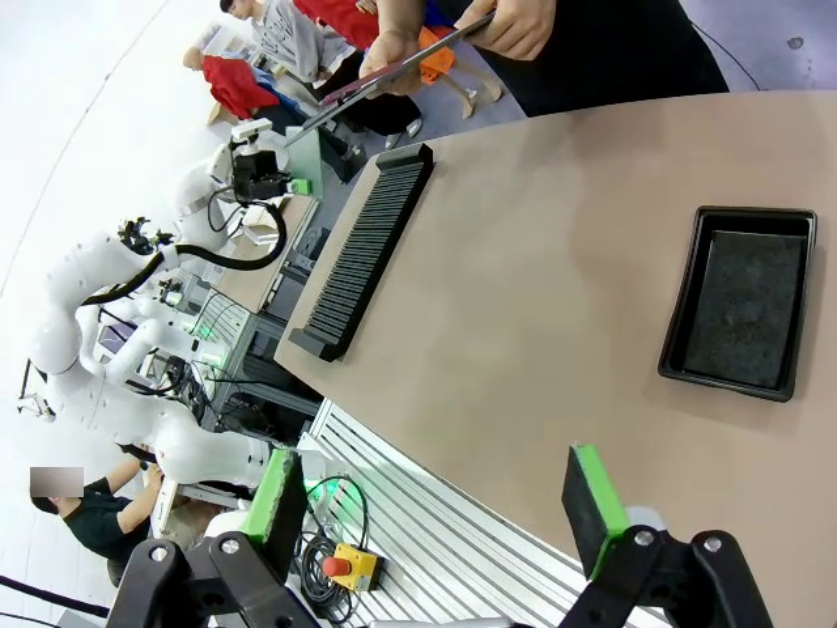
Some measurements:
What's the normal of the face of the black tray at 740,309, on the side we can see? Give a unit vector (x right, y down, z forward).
[-0.71, -0.41, -0.57]
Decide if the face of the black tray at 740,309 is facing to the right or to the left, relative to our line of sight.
left
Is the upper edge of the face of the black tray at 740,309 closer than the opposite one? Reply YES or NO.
NO
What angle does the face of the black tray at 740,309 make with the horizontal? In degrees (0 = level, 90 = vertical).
1 degree
